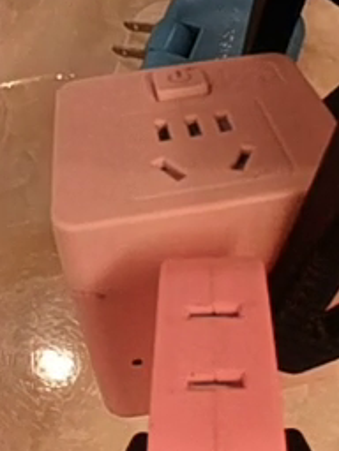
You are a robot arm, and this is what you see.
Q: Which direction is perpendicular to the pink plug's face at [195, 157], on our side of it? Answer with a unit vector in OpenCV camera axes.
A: [-0.11, -0.72, -0.68]
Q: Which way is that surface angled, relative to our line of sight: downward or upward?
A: Up.
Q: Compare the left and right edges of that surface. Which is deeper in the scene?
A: The left edge.
